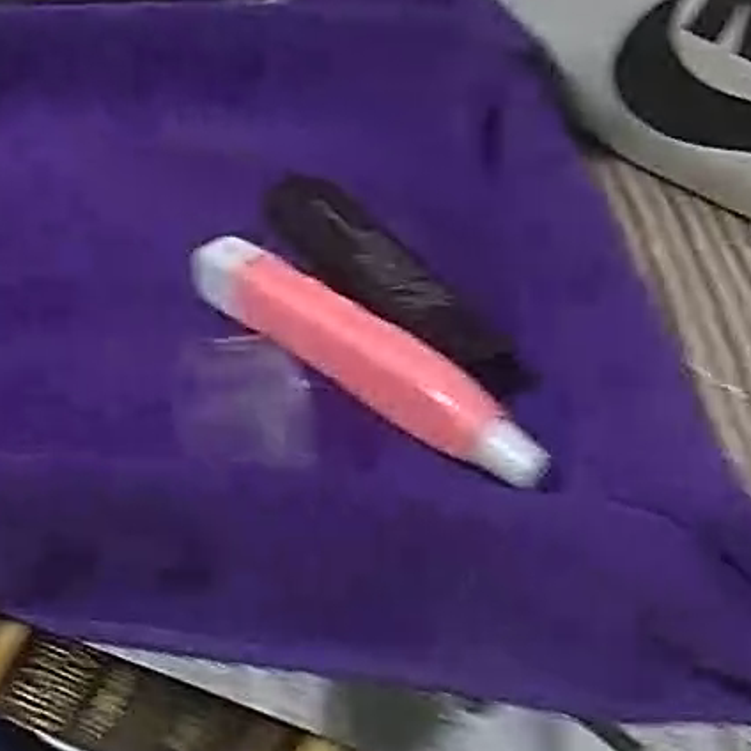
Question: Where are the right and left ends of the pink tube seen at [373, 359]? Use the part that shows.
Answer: [541, 480] and [195, 253]

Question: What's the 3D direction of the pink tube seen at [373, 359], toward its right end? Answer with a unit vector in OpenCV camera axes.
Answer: [0.75, 0.47, -0.46]

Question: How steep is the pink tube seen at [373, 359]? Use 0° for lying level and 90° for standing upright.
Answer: 1 degree

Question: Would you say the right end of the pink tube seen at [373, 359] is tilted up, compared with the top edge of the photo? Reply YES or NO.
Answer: NO

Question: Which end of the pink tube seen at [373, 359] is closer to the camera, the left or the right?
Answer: the right end

